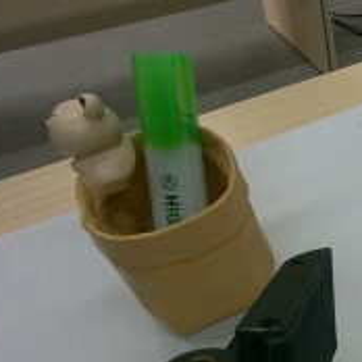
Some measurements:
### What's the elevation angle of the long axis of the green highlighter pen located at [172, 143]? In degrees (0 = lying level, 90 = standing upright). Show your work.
Ends: upper [164, 53]; lower [181, 226]
Axis, lower to upper (right, down, forward): (-0.06, -1.00, -0.04)
Up: (-0.32, -0.75, -0.59)
Result: 52°

